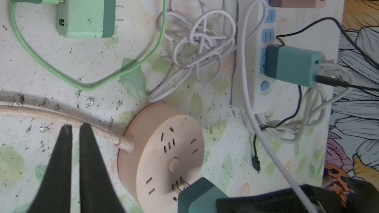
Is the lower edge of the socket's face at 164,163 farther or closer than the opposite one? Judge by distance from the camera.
farther

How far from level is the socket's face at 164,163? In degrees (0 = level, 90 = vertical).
1 deg

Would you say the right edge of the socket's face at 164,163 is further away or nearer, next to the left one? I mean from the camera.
further away

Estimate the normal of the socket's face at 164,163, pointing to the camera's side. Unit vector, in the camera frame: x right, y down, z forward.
x=0.77, y=0.31, z=-0.55

